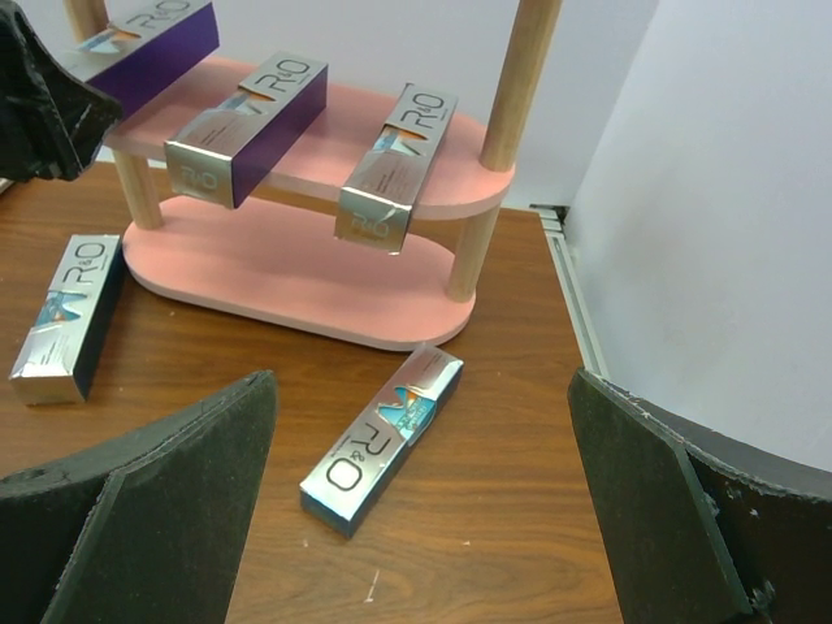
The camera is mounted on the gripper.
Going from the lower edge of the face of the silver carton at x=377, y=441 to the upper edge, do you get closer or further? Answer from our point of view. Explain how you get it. Normal (right, down, forward): [0.16, -0.67, -0.72]
Result: further
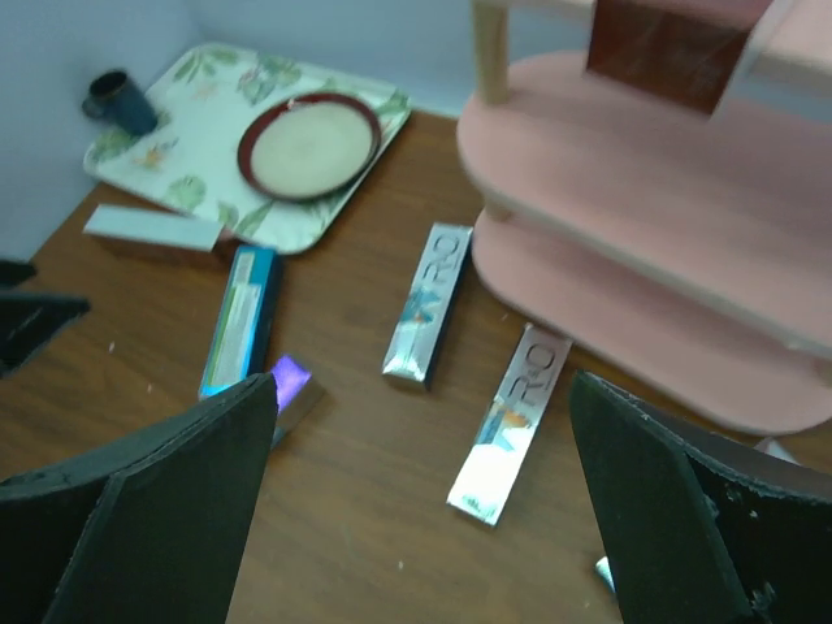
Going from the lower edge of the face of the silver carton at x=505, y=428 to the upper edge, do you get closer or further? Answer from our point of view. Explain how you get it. Normal (right, down, forward): [-0.17, -0.48, -0.86]
Result: further
